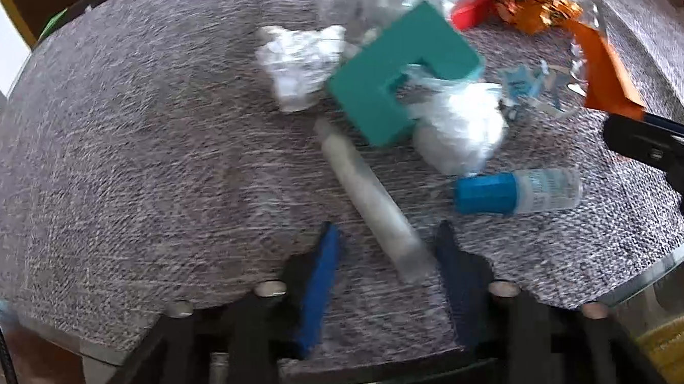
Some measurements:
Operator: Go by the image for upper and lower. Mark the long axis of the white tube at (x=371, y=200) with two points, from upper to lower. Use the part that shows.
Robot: (x=318, y=117) and (x=426, y=280)
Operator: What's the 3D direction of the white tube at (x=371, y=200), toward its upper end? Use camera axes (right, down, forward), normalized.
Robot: [-0.47, -0.78, 0.41]
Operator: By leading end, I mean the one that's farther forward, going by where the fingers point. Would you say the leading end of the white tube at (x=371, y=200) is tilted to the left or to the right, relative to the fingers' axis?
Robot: left
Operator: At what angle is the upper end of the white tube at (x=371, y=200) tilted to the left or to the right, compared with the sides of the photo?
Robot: 34° left
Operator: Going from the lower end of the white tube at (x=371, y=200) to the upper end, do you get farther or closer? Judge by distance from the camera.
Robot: farther
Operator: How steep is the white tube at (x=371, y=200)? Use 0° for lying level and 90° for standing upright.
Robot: 1°
